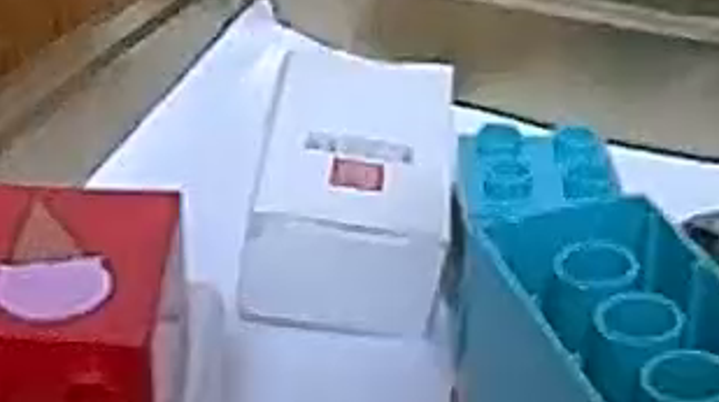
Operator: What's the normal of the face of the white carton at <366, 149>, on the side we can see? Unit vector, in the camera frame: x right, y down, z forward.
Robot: (0.12, -0.84, -0.53)
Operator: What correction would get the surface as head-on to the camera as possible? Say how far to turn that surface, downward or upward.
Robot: Turn it 60 degrees downward.
